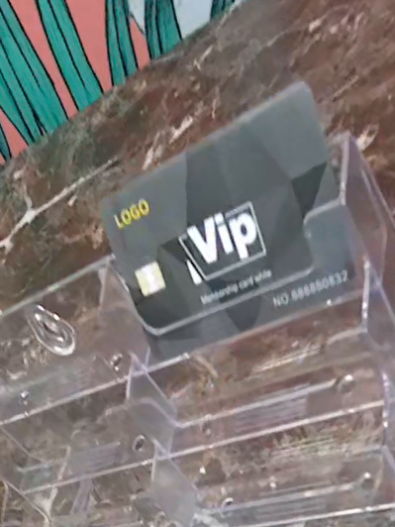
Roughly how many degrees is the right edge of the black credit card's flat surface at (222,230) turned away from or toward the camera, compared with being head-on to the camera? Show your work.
Normal (right, down, forward): (-0.48, 0.22, -0.85)
Result: Toward the camera by 27 degrees.
